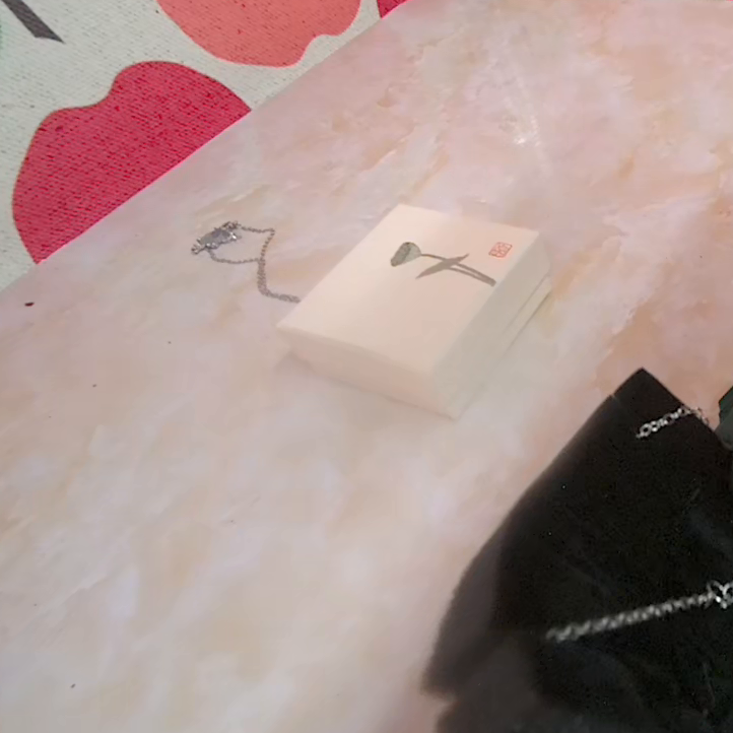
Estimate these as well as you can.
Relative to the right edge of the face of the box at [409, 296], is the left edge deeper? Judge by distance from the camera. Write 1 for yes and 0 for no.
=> 1
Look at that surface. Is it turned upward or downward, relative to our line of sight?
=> Upward
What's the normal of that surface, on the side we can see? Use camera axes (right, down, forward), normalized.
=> x=-0.44, y=-0.65, z=-0.62
